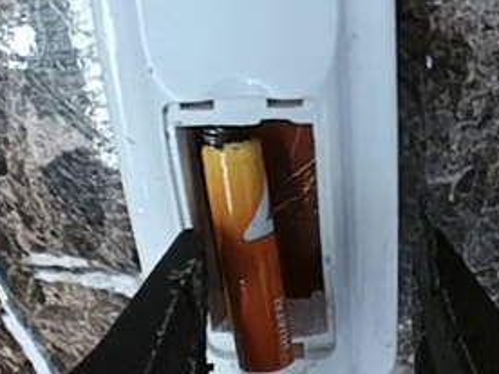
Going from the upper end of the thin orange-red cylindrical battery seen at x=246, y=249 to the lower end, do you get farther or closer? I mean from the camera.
Farther.
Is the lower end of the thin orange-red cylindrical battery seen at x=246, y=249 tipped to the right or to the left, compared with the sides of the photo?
To the right.
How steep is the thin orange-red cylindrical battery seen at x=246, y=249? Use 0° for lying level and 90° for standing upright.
8 degrees.
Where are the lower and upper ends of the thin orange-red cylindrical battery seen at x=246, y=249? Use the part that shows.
x=268, y=372 and x=227, y=126
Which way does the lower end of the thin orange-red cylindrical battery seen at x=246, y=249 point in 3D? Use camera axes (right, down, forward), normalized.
[0.12, 0.91, 0.40]
